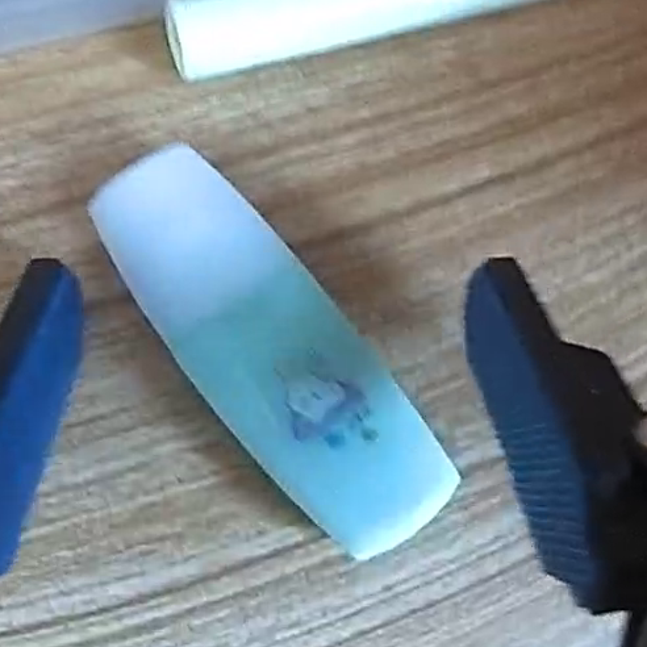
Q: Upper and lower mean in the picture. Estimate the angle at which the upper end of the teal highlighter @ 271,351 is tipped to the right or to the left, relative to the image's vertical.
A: Left by 37°
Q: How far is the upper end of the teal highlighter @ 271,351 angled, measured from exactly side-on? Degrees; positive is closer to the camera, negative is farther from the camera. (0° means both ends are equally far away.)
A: -6
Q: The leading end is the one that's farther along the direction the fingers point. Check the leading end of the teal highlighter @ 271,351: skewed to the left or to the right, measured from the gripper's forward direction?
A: Left
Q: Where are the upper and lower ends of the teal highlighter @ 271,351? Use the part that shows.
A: 136,162 and 413,533
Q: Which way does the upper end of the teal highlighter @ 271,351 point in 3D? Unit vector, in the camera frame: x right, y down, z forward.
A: [-0.60, -0.79, 0.09]
